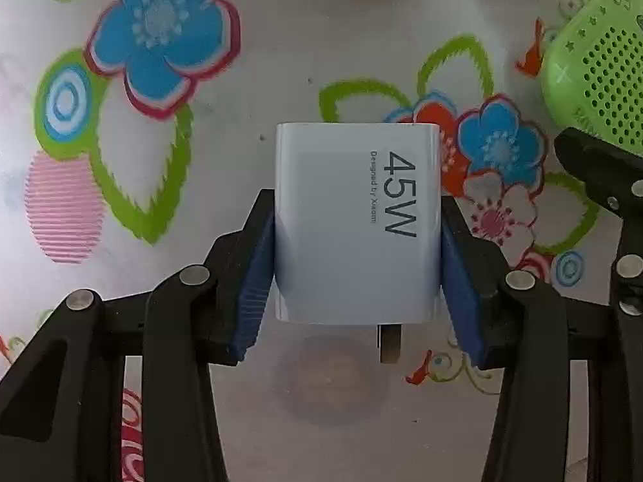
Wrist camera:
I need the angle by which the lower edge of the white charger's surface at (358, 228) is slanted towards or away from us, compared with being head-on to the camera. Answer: 3 deg away
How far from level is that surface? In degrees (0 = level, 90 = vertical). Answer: 1 deg
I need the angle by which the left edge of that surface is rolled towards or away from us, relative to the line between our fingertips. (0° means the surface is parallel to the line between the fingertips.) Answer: 1 deg away
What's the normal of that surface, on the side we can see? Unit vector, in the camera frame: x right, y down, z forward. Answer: [-0.09, 0.09, -0.99]
